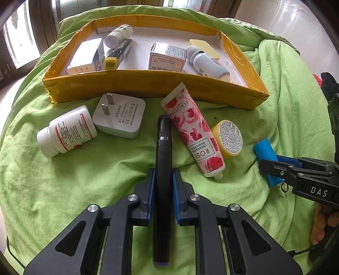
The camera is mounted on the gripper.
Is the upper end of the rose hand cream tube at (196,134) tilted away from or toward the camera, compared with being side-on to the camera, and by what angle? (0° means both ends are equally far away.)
7° away from the camera
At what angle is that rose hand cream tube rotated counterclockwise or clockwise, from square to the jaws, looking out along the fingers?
30° counterclockwise
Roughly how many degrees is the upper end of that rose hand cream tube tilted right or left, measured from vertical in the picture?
29° left
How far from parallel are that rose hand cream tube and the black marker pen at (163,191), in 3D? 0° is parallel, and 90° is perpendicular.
30°
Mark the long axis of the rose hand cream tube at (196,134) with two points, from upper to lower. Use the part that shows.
(169,89) and (220,180)
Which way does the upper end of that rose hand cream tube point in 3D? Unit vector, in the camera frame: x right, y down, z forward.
[-0.46, -0.87, 0.18]
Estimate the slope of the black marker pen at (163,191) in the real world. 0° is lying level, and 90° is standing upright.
5°
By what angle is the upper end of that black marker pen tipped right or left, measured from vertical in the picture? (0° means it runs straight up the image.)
2° right
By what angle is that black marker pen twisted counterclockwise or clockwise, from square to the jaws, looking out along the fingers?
2° clockwise
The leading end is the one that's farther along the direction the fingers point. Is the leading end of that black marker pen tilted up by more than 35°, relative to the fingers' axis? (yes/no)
yes
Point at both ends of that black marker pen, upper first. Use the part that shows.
(165,114) and (161,266)
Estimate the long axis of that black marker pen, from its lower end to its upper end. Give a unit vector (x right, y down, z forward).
[0.01, -0.92, 0.40]
